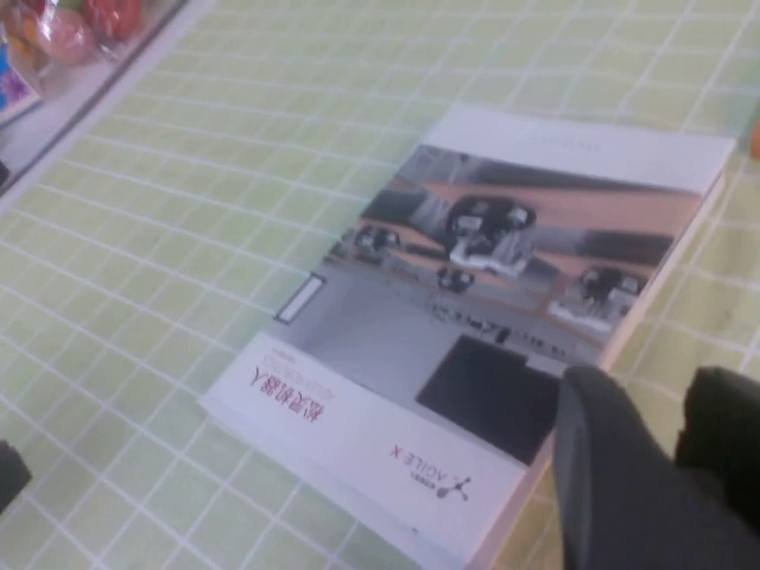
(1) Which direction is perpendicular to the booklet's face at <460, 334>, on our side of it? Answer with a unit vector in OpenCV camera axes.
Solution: (-0.36, -0.64, -0.68)
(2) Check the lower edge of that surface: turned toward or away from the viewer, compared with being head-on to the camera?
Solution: Toward the viewer.
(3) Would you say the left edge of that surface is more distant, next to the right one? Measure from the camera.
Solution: Yes.
